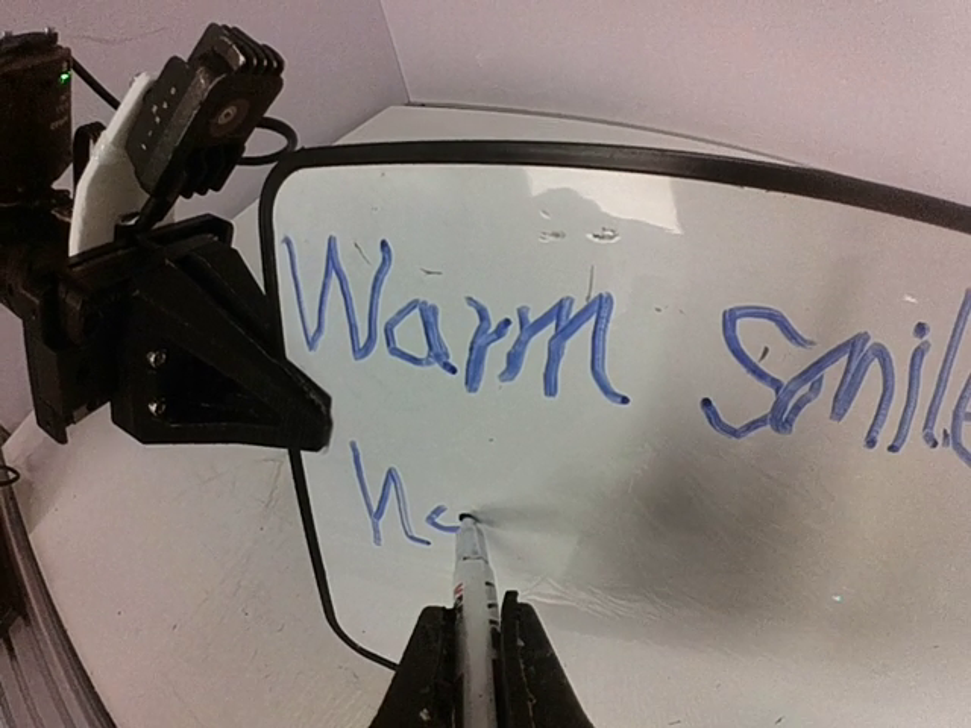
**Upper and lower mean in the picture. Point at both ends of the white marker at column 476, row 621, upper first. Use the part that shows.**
column 472, row 514 and column 480, row 727

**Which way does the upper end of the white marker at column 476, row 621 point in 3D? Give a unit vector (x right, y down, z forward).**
x=-0.04, y=-0.15, z=0.99

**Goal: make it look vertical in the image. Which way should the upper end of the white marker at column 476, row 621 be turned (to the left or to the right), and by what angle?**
turn it right by 2°

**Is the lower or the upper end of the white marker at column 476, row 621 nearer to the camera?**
lower

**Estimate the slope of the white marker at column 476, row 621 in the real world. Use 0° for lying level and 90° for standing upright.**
39°

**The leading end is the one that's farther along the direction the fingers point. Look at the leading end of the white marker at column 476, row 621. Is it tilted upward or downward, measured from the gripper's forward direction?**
down

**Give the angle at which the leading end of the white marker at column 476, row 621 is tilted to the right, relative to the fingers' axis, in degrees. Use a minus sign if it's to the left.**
-1

